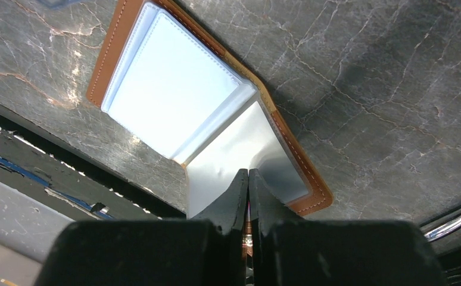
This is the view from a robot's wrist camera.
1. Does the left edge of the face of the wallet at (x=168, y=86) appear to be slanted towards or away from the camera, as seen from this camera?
away
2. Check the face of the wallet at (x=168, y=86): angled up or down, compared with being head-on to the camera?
down
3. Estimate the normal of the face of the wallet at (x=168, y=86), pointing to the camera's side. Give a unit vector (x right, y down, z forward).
(-0.36, 0.58, -0.73)
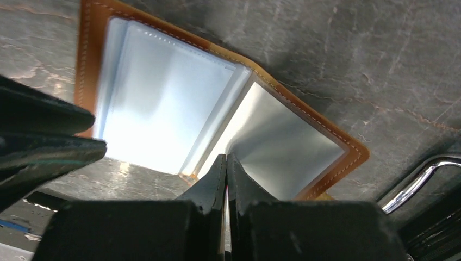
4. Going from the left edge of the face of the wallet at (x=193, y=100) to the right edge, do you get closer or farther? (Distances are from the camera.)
closer
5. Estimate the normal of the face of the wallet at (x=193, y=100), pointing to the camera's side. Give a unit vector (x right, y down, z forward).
(-0.12, 0.50, -0.86)
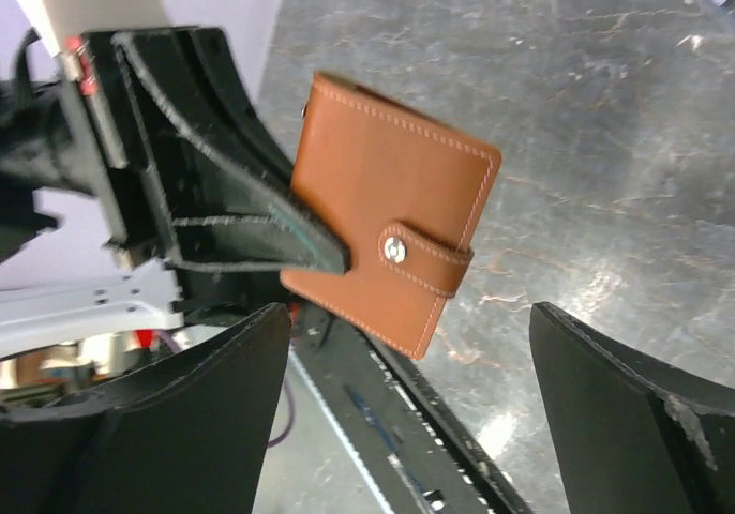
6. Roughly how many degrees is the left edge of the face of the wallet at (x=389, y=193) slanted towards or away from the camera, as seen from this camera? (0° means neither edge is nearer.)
27° away
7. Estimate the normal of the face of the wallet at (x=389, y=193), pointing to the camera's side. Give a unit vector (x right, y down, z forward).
(-0.47, 0.42, -0.78)
